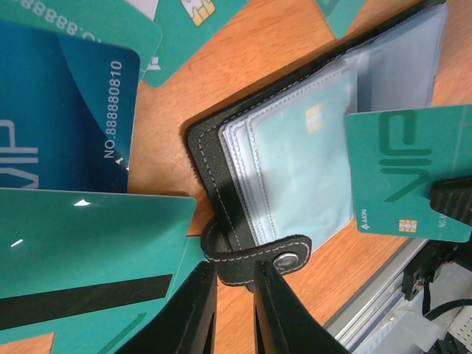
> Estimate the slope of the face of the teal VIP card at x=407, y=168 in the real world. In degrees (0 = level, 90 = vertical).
60 degrees
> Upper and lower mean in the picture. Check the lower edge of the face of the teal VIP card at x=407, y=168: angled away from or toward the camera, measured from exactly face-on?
away
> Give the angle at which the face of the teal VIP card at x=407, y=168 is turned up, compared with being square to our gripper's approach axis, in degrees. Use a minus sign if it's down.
-20
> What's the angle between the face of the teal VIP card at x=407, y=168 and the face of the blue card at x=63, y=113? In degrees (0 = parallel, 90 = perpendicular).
60 degrees
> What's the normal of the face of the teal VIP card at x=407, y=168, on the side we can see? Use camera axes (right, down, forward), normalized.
[-0.39, 0.66, -0.64]
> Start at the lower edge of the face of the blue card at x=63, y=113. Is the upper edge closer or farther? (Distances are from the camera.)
closer
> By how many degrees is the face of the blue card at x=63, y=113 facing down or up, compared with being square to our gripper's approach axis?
down by 3 degrees
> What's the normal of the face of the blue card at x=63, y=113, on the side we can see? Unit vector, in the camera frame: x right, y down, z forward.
[0.57, 0.40, -0.72]
